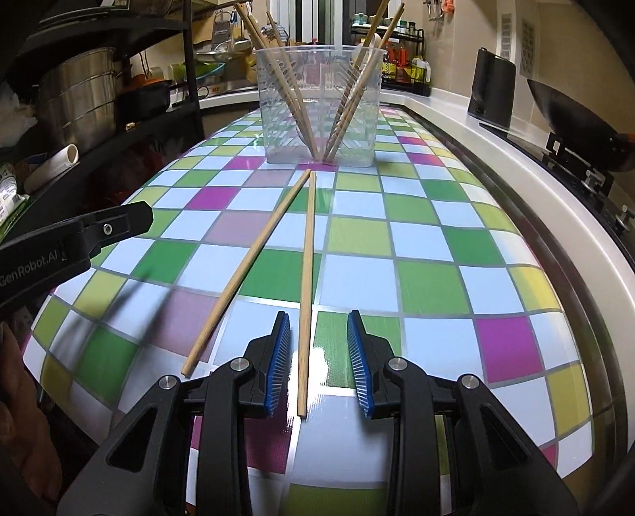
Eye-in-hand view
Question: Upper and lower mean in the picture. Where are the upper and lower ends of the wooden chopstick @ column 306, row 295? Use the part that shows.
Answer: column 312, row 171 and column 301, row 418

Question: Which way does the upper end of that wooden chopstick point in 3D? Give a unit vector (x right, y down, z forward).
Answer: (0.01, -0.69, 0.72)

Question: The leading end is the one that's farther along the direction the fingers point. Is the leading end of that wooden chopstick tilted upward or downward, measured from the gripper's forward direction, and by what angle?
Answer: 29 deg up.

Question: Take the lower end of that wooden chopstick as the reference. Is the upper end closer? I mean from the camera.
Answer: No.

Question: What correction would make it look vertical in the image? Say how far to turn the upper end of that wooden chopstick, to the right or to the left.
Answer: Turn it 3 deg left.

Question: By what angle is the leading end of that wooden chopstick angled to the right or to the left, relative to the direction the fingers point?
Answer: 1 deg right.

